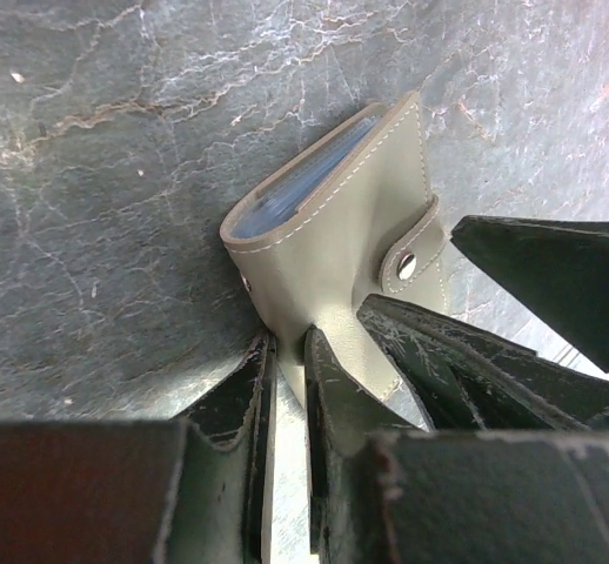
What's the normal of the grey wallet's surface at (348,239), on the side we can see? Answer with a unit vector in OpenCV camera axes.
(0.75, 0.33, -0.57)
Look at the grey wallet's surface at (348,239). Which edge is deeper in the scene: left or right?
Right
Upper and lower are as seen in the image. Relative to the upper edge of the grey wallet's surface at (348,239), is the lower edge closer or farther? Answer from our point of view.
Farther
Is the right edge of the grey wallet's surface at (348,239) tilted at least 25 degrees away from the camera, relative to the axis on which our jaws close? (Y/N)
Y
